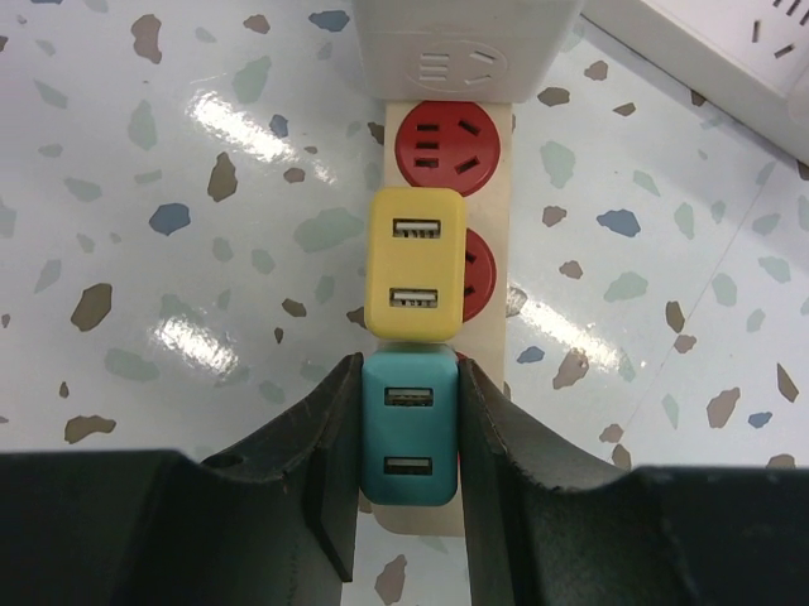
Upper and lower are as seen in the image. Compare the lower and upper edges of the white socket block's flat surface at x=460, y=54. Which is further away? lower
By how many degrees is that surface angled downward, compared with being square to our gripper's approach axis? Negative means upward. 37
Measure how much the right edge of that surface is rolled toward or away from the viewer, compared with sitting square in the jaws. 3 degrees toward
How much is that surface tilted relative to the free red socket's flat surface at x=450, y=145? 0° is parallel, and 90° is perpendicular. 85 degrees
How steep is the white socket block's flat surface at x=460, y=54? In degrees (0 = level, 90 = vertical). 87 degrees
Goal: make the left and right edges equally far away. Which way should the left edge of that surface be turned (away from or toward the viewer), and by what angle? turn it 4 degrees toward the viewer
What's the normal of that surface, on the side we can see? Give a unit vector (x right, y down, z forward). x=-0.06, y=1.00, z=-0.07
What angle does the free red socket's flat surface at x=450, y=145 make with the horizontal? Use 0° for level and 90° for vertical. 8 degrees
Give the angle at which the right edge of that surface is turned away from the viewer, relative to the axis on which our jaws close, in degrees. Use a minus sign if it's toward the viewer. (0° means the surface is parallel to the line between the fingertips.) -2
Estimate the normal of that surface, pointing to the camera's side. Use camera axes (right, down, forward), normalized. x=-0.05, y=0.02, z=-1.00
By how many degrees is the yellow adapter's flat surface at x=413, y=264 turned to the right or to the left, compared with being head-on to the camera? 1 degree left
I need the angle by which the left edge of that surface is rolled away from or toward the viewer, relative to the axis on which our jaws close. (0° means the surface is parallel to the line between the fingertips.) 0 degrees
